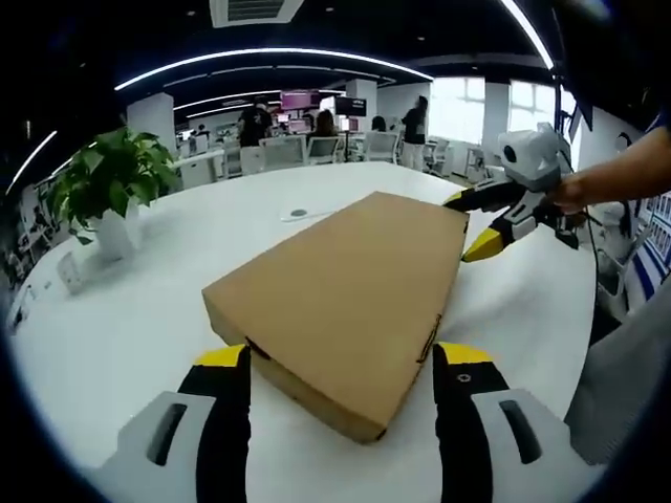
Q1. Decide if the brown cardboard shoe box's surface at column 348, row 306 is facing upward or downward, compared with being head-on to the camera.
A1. Up.

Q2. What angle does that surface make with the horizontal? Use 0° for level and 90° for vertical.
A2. 1 degree.

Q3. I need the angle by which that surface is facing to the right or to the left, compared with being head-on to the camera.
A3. Right by 3 degrees.

